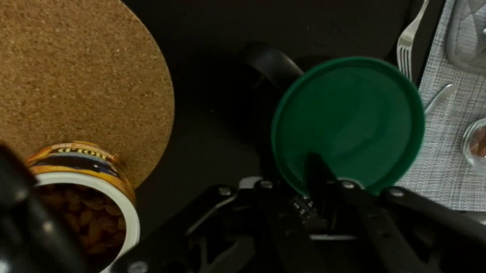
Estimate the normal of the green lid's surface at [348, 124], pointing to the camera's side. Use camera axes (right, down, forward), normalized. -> x=0.14, y=0.32, z=-0.94
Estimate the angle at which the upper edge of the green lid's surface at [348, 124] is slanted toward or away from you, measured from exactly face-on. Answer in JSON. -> {"direction": "toward", "degrees": 19}
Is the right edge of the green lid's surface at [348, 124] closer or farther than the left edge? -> farther
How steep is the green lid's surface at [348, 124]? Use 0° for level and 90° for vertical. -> 16°
